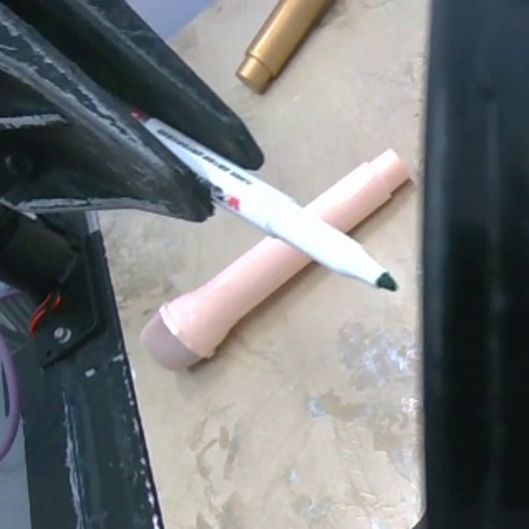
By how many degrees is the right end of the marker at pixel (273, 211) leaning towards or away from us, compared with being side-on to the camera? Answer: Towards by 33°
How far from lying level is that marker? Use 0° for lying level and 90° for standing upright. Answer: 23°
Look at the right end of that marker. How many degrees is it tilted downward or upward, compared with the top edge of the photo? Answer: Down by 34°
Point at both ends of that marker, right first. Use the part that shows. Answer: (393, 292) and (131, 115)
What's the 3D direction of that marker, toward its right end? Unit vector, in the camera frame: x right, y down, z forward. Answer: x=0.71, y=0.50, z=-0.50
